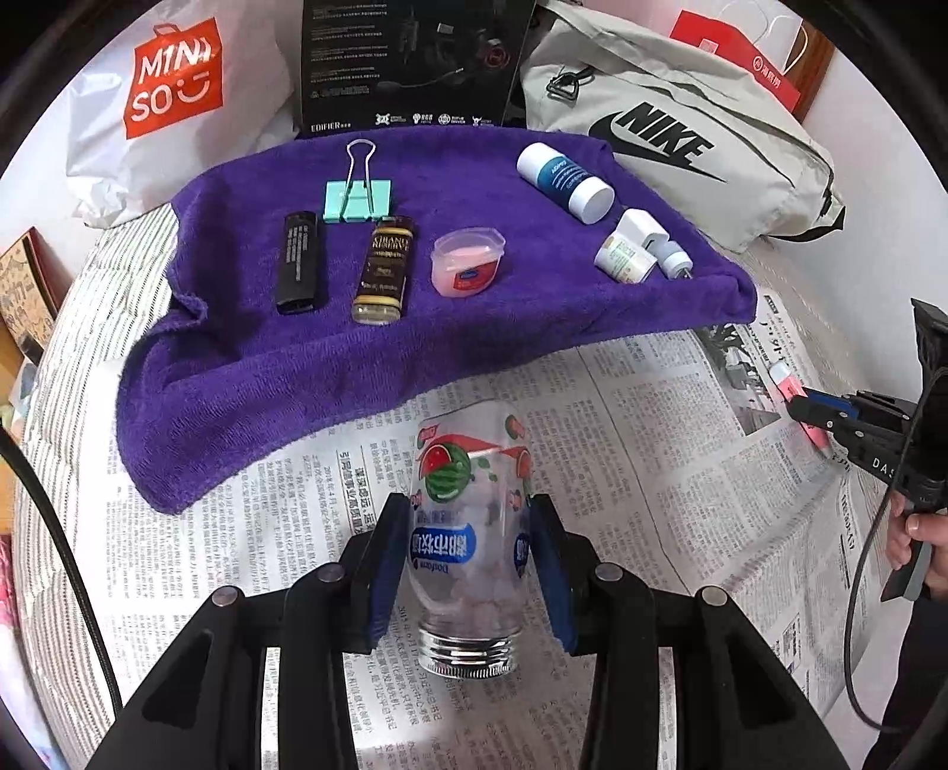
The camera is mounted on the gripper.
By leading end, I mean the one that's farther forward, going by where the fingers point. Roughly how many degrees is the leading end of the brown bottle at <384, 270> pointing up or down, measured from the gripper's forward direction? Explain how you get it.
Ends: upper <396, 215>; lower <375, 326>
Axis, lower to upper (right, down, forward): [-0.03, -0.87, 0.50]
Fingers: [-0.03, -0.19, 0.98]
Result: 49 degrees up

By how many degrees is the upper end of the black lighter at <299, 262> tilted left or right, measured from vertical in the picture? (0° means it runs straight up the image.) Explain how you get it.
Ends: upper <305, 211>; lower <297, 314>
Result: 4 degrees right

